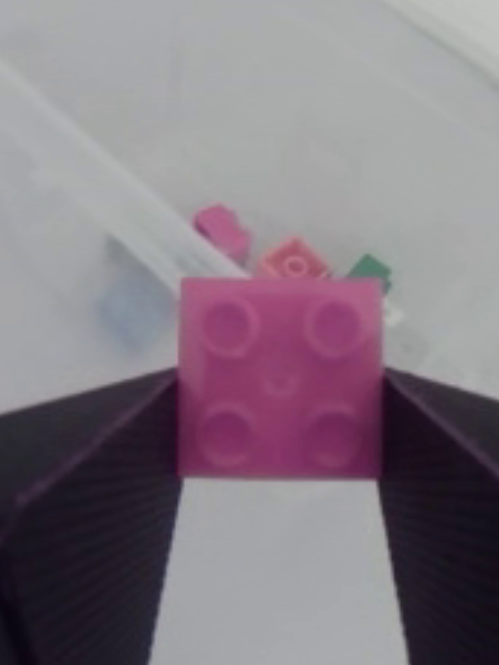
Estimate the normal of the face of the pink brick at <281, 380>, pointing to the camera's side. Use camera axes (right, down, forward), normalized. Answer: (-0.04, 0.05, -1.00)
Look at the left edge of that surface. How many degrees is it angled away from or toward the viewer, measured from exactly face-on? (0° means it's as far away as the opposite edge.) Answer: 0°
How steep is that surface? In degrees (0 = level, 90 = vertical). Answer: 34°
